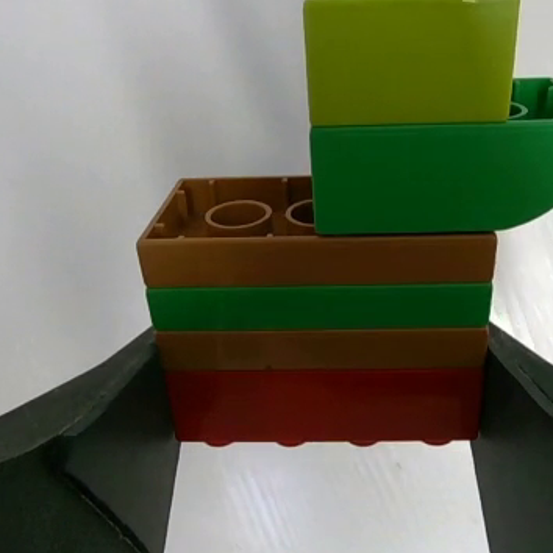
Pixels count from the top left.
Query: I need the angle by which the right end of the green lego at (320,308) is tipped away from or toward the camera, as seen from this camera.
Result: 4° toward the camera.
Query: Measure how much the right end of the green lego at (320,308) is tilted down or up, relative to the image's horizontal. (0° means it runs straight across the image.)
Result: 0°.
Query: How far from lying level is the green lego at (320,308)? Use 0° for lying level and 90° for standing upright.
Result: 2°.
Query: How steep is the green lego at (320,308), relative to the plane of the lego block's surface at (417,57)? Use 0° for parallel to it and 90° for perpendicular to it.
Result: 3°.
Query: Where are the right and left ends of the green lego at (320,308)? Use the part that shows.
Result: (491,308) and (147,307)
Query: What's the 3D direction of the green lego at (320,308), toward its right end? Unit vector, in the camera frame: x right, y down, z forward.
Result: [0.99, 0.00, -0.14]
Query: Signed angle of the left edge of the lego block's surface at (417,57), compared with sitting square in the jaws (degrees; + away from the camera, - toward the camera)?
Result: 0
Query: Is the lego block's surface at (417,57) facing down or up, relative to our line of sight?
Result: Down.
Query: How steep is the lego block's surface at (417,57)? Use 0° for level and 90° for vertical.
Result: 22°.
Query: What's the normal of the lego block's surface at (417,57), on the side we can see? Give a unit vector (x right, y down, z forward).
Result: [-0.07, 0.51, -0.86]
